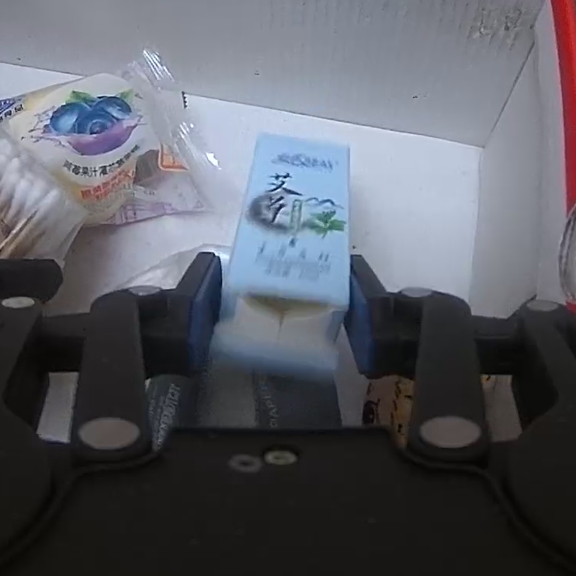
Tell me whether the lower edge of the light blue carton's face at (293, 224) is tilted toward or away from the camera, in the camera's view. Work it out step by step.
Normal (right, down, forward): x=-0.02, y=-0.43, z=-0.90
Result: toward
